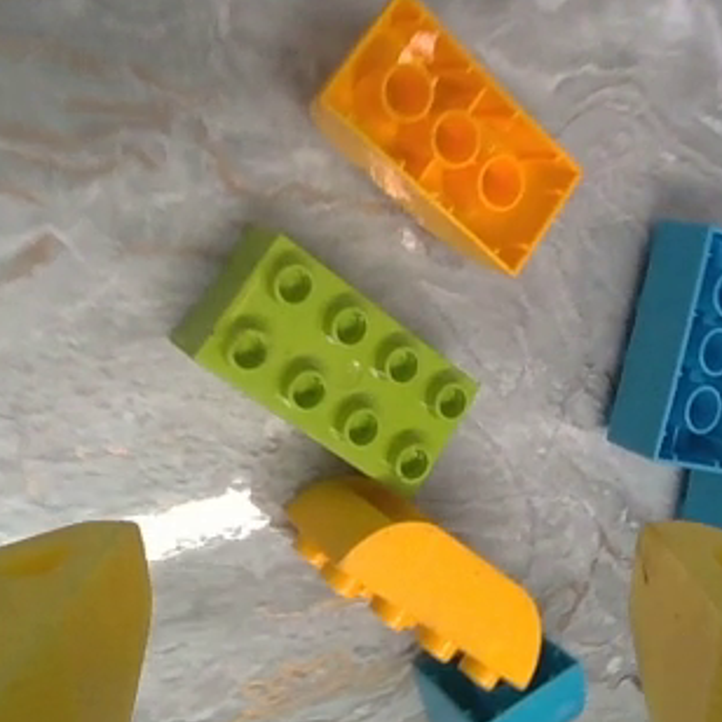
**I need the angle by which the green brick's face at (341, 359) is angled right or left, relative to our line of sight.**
26° right

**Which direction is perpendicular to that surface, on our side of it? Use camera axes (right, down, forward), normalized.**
(0.44, 0.20, -0.88)

